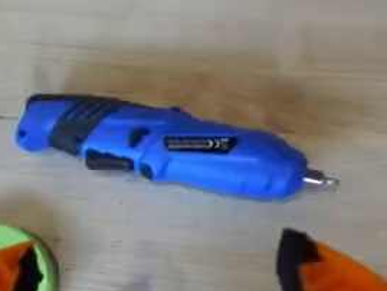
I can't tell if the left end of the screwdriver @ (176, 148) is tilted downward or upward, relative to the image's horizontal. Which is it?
Up
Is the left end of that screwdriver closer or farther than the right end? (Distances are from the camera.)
Farther
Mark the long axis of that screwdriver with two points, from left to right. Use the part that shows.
(19, 112) and (336, 185)
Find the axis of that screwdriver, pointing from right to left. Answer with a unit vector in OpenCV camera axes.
[-0.97, -0.22, 0.12]
